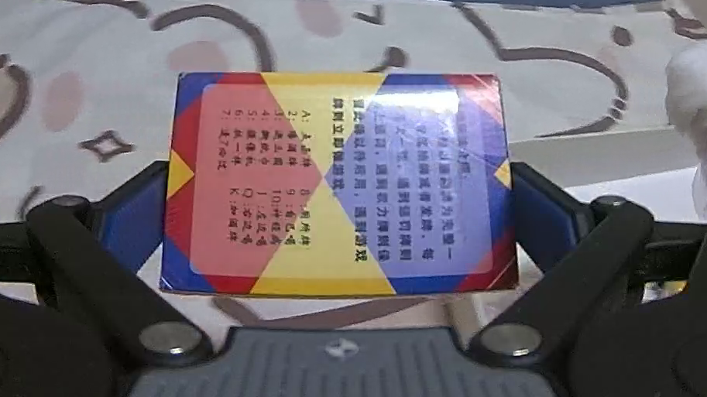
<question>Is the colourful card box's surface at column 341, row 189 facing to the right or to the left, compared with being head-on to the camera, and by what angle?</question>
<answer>to the right by 4°</answer>
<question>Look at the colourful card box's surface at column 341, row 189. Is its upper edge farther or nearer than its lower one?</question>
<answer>farther</answer>
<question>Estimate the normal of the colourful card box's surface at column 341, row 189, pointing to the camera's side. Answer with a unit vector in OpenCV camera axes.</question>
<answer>x=0.08, y=-0.20, z=-0.98</answer>
